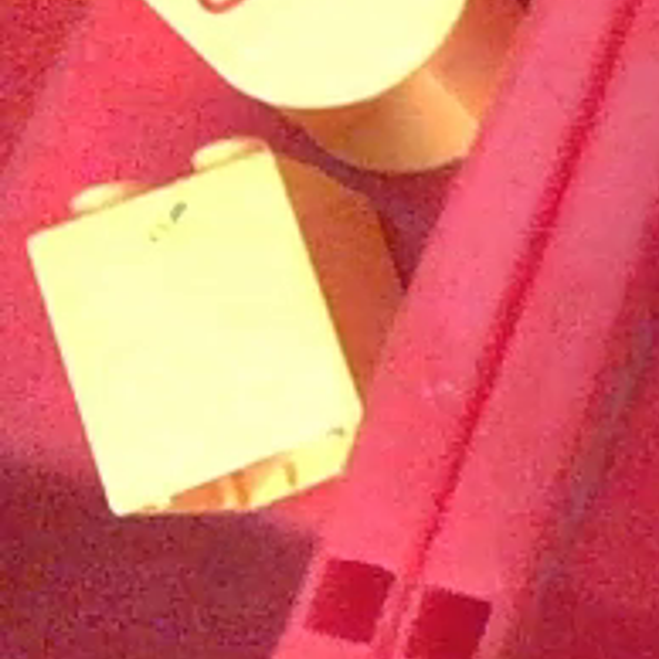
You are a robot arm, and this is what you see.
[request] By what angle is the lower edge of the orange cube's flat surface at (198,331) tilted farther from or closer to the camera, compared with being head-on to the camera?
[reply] closer to the camera by 9°
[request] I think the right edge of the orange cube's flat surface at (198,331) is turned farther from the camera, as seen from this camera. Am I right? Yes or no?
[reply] no
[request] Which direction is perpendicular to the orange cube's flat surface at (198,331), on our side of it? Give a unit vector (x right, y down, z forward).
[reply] [-0.41, -0.14, -0.90]
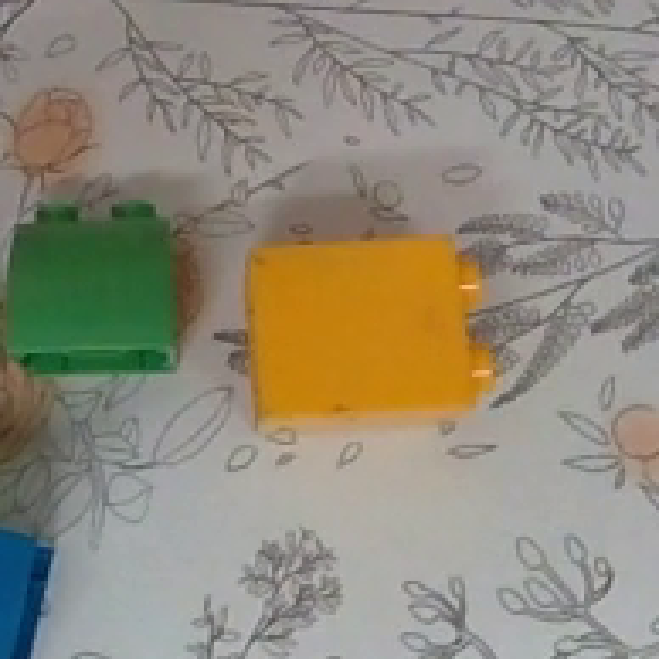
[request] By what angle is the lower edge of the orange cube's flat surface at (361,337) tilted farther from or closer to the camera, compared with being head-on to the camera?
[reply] closer to the camera by 10°
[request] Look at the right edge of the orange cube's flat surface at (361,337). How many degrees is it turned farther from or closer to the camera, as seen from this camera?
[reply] farther from the camera by 6°
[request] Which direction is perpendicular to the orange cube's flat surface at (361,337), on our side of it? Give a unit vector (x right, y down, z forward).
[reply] [0.08, -0.18, -0.98]
